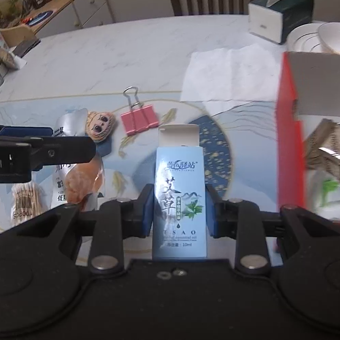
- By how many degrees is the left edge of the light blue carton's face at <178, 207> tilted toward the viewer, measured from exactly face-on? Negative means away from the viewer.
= -1
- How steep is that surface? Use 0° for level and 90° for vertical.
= 11 degrees.
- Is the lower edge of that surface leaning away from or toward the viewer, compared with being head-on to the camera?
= Toward.
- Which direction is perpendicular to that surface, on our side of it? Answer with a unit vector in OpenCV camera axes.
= x=-0.05, y=-0.43, z=-0.90
